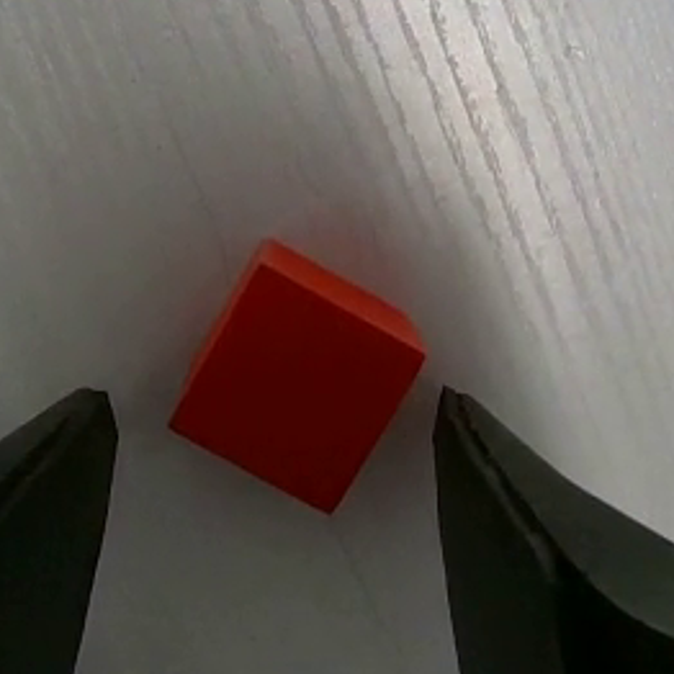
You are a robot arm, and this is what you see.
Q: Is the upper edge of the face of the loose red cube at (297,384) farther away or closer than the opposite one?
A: Closer.
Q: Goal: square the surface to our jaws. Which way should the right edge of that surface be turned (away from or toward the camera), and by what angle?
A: Turn it 1 degree away from the camera.
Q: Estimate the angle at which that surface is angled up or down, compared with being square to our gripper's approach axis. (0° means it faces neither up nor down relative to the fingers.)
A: 39 degrees up.
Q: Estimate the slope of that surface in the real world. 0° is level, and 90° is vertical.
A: 2 degrees.
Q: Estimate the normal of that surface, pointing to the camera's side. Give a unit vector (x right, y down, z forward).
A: [0.00, 0.23, -0.97]
